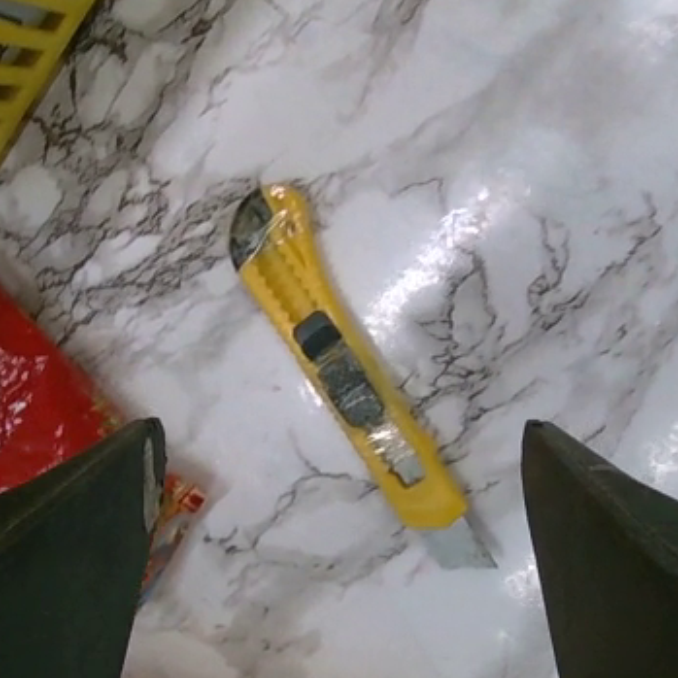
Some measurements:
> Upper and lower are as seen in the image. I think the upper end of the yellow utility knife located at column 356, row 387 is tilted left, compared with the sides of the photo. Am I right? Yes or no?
yes
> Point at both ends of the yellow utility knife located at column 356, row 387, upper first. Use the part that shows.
column 238, row 201 and column 477, row 576
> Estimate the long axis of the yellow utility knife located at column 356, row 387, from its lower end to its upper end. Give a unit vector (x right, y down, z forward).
[-0.54, -0.84, 0.04]
